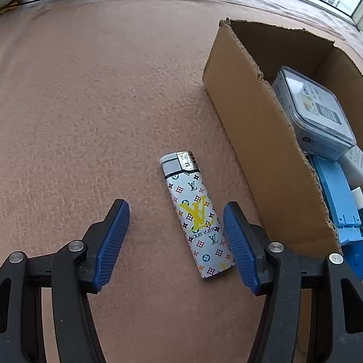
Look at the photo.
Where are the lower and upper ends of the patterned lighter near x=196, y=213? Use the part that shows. x=219, y=274 and x=173, y=152
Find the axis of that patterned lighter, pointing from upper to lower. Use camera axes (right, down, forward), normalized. x=0.33, y=0.91, z=-0.27
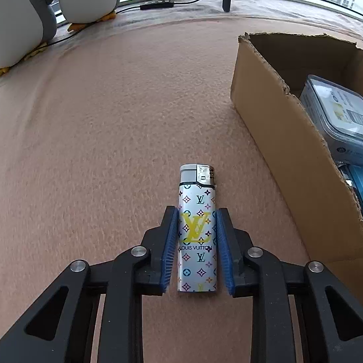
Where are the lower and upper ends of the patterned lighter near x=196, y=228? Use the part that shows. x=196, y=291 and x=196, y=164
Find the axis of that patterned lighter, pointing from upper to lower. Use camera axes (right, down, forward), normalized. x=-0.02, y=0.96, z=-0.29
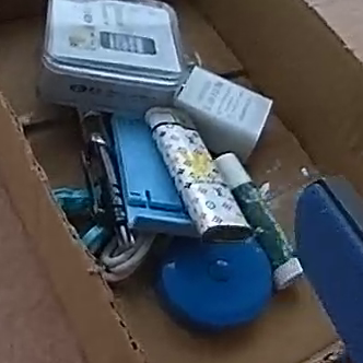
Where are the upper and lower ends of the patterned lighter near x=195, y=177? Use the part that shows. x=156, y=109 and x=233, y=245
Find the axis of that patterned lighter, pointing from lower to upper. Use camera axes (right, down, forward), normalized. x=-0.36, y=-0.66, z=0.65
